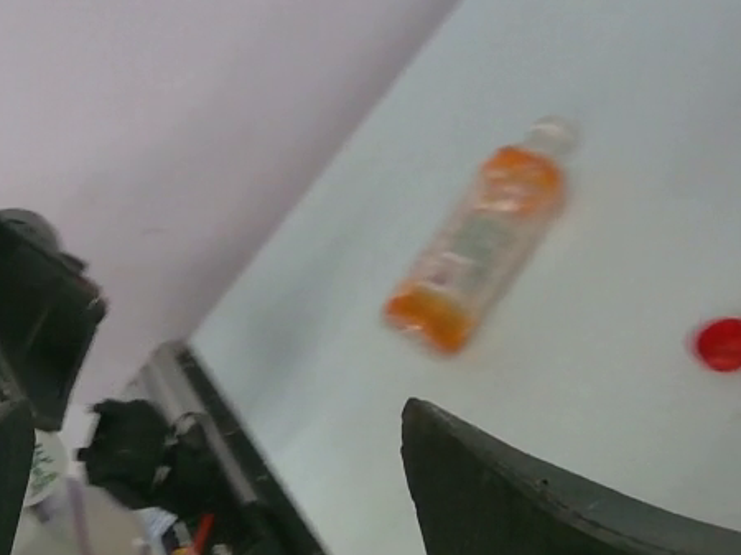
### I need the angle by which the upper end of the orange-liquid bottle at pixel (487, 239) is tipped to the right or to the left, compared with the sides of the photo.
Right by 34°

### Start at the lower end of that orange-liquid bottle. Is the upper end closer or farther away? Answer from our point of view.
Farther away

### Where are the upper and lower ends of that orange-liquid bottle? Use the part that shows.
(565, 122) and (417, 343)

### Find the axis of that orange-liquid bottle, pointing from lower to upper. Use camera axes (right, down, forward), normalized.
x=0.54, y=-0.81, z=0.22

